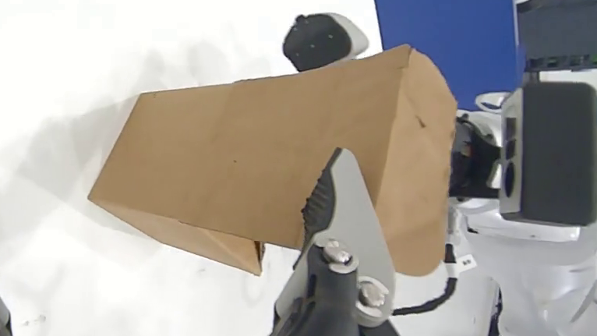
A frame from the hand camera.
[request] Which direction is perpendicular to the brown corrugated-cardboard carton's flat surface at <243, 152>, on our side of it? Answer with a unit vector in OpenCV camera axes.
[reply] x=-0.39, y=-0.45, z=-0.80
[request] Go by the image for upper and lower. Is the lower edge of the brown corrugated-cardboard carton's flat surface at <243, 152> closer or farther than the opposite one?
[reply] Closer
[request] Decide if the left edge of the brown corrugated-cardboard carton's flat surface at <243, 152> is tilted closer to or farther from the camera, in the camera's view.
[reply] Farther
